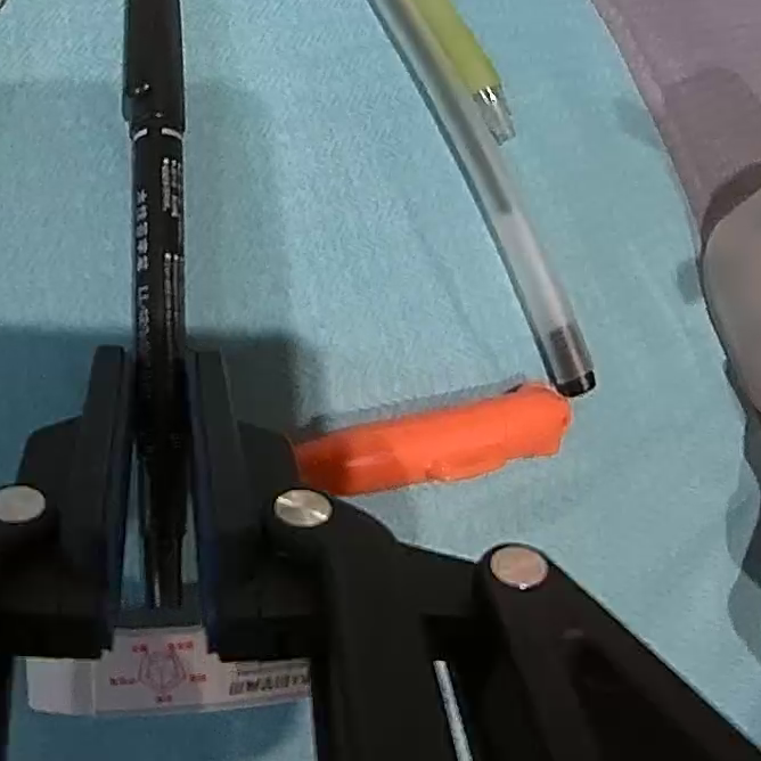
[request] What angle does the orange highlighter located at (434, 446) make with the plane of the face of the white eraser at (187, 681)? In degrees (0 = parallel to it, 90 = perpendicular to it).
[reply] 5°
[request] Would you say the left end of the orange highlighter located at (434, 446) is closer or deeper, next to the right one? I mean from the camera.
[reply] closer
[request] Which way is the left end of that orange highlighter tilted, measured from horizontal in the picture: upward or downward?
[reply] down
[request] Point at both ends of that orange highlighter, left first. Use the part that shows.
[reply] (294, 472) and (572, 412)
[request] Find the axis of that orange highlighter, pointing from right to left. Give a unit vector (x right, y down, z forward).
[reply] (-0.94, 0.14, -0.31)
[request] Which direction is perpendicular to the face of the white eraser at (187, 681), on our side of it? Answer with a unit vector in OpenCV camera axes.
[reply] (0.36, -0.23, -0.91)
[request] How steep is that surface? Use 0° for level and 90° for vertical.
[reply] 4°
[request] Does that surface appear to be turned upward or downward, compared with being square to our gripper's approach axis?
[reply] up
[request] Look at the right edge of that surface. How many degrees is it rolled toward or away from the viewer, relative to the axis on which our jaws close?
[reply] away by 4°
